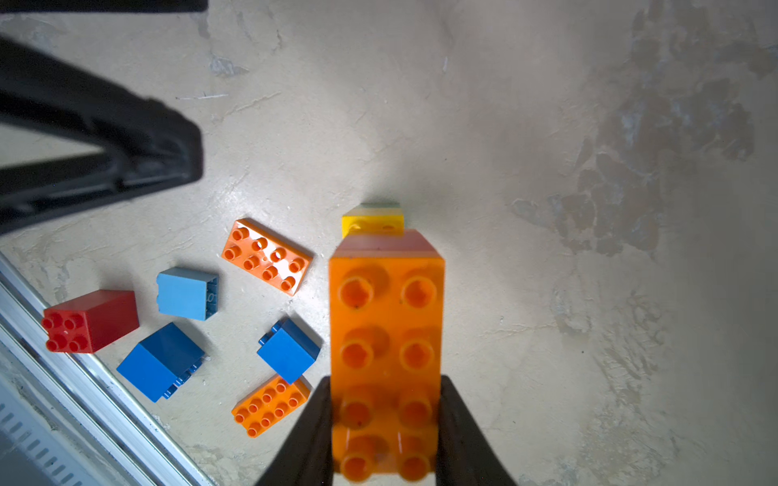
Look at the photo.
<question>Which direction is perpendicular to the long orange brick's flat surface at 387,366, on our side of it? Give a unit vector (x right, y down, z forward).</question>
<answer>(0.06, 0.08, -0.99)</answer>
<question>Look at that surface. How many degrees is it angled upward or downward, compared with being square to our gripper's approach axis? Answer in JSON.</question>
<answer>{"direction": "up", "degrees": 22}</answer>
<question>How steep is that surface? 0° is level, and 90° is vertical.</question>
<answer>8 degrees</answer>
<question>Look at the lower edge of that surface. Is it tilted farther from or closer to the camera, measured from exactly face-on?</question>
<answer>farther</answer>
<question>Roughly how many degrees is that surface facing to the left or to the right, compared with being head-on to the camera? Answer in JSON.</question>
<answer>{"direction": "right", "degrees": 4}</answer>
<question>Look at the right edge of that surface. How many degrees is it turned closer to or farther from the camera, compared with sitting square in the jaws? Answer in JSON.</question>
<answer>{"direction": "farther", "degrees": 3}</answer>
